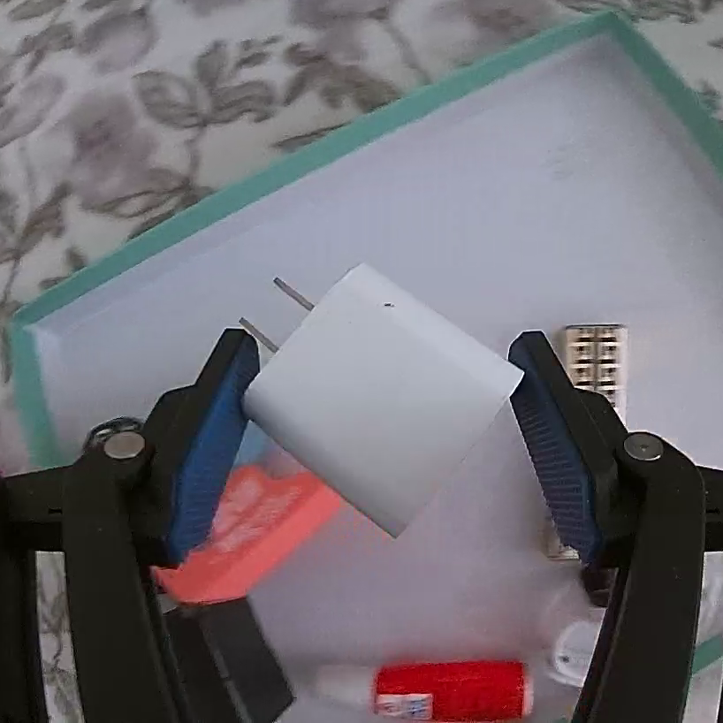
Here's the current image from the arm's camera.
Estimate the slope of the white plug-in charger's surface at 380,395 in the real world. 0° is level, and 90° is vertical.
7°.
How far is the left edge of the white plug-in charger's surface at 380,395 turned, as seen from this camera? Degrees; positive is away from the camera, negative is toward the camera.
6
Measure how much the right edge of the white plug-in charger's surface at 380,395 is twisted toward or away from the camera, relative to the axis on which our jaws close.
Toward by 6°.
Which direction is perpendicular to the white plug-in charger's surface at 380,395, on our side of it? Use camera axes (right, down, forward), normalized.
(-0.13, -0.19, -0.97)
